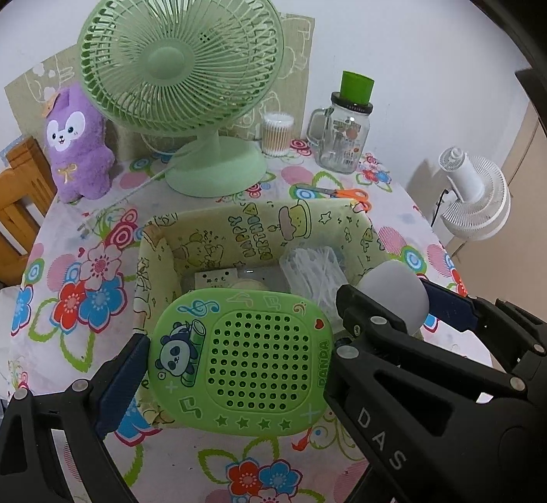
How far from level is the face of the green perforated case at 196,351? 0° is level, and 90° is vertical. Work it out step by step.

Normal (right, down, forward): x=0.11, y=-0.56, z=-0.82
Up: x=0.11, y=-0.59, z=-0.80
Result: 2°.

